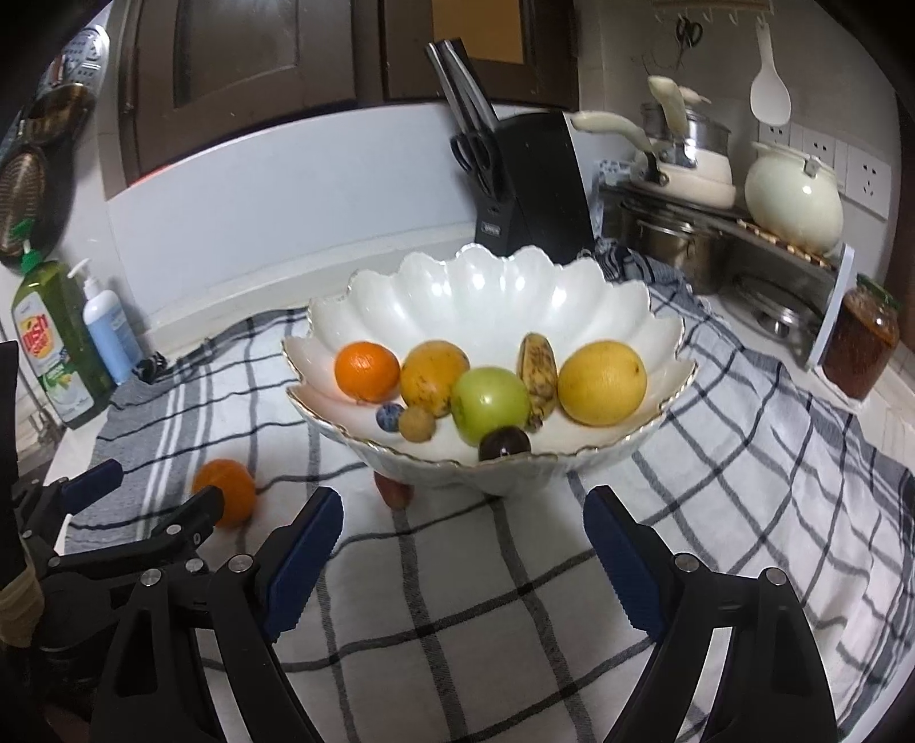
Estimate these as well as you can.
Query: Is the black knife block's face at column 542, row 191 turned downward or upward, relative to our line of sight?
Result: Downward.
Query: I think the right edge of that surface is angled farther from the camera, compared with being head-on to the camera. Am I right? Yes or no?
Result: Yes.
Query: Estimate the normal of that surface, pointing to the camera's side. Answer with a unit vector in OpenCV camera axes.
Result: x=0.42, y=0.51, z=-0.75
